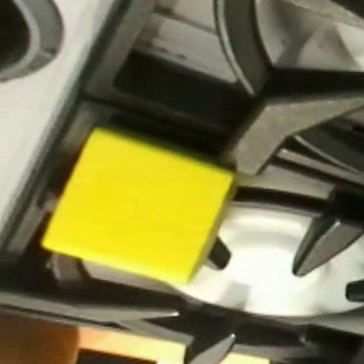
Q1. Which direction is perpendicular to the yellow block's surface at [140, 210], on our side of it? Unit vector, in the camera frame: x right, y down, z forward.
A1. [-0.15, 0.13, -0.98]

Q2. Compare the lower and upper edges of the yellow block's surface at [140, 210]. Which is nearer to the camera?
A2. the upper edge

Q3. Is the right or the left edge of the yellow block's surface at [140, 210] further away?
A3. the left edge

